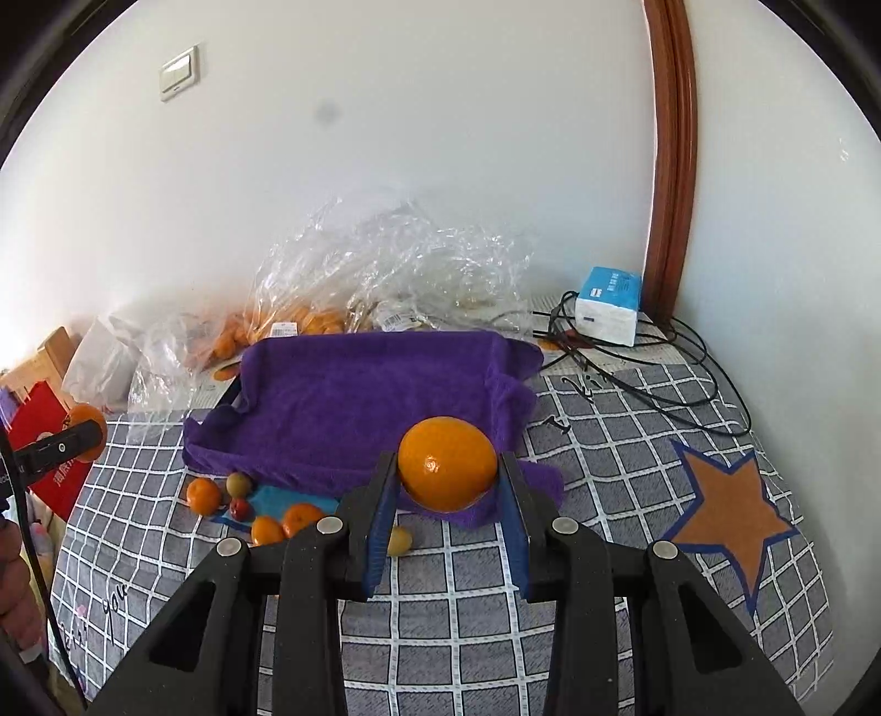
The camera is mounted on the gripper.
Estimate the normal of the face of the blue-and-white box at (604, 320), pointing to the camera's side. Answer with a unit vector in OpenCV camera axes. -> x=-0.54, y=0.50, z=-0.68
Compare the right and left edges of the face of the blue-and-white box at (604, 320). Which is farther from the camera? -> The left edge.
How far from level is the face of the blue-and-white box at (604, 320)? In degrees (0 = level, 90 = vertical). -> 85 degrees.
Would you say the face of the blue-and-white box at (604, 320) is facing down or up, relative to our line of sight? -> Down.
